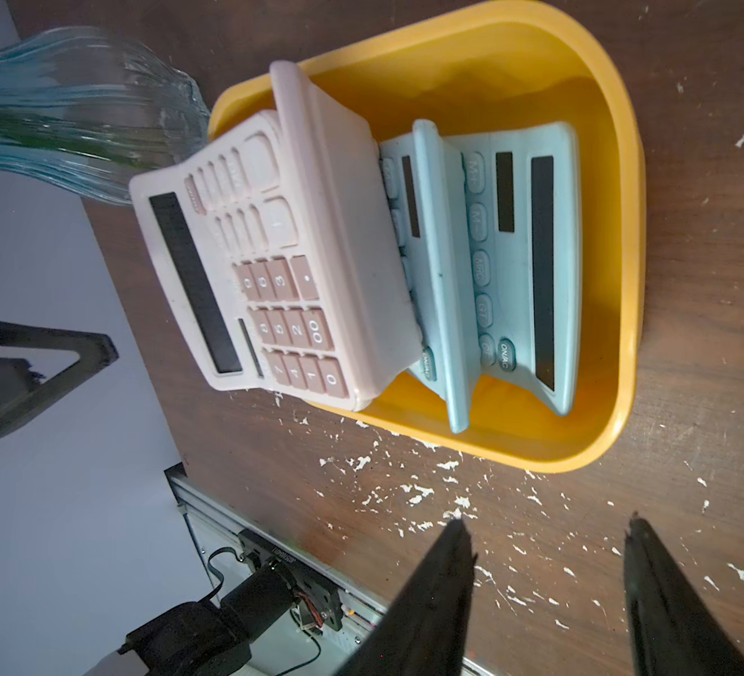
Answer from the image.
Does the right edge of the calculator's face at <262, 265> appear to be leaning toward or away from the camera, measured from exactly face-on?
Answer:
Toward
